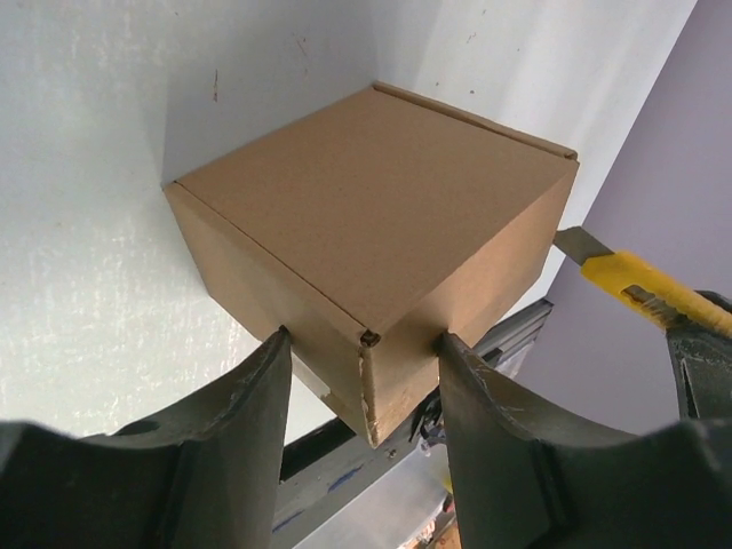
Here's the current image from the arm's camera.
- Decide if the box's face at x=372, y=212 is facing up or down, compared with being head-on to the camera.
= Up
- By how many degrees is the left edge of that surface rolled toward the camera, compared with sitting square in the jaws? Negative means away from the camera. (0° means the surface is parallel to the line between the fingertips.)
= -1
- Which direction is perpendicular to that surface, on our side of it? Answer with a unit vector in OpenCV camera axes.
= x=-0.03, y=-0.70, z=-0.72
